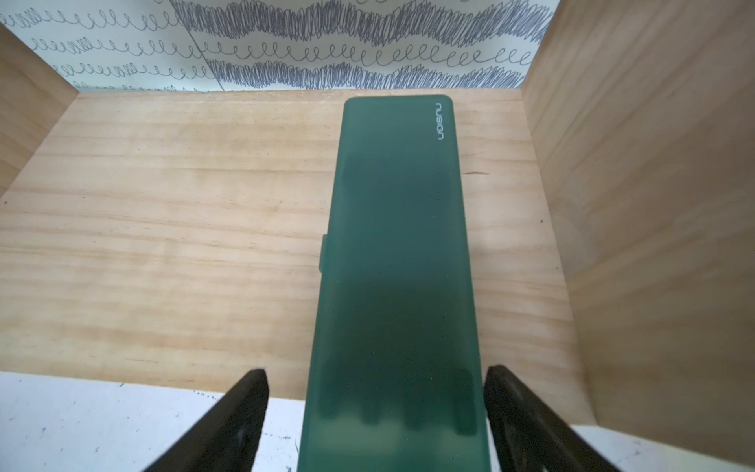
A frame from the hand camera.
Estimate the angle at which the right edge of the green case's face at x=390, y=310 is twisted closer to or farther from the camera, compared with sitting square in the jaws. Closer by 7 degrees.
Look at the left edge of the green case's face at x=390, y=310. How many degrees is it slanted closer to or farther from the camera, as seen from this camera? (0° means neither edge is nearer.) Farther by 4 degrees.
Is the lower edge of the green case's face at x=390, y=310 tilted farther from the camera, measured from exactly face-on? No.
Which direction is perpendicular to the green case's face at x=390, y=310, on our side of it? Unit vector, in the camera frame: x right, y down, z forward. [-0.11, -0.40, -0.91]
